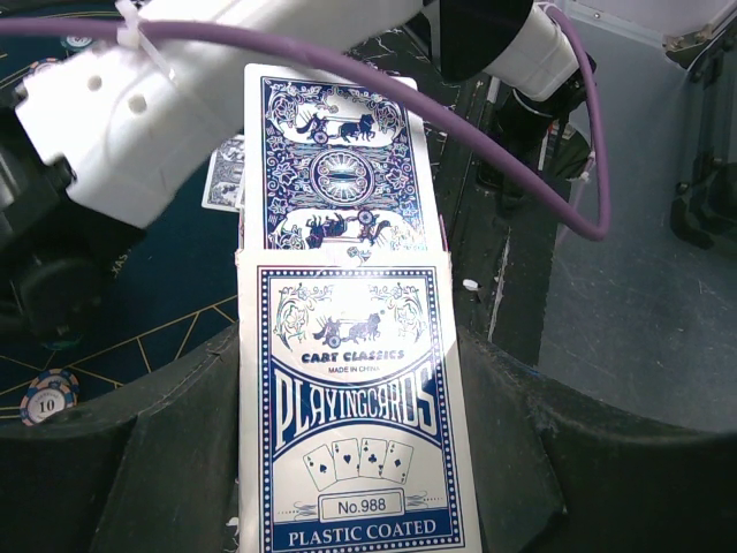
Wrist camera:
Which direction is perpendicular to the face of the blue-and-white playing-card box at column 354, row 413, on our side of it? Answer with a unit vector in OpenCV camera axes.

[0.19, -0.29, -0.94]

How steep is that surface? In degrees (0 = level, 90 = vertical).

4 deg

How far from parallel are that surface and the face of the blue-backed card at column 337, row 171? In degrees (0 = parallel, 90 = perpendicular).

3 deg

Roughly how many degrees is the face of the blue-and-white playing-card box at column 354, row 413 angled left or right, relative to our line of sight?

Right by 9 deg

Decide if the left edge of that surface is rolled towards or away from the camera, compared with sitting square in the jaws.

Towards the camera

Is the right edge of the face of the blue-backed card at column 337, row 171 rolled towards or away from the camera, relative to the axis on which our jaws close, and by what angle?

Away from the camera by 11 deg

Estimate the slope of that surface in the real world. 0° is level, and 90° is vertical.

3 deg

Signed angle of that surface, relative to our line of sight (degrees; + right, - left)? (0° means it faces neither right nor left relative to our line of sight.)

11

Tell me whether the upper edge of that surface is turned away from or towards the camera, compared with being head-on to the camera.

Away from the camera

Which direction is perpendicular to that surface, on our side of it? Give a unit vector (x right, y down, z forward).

[0.22, -0.34, -0.91]

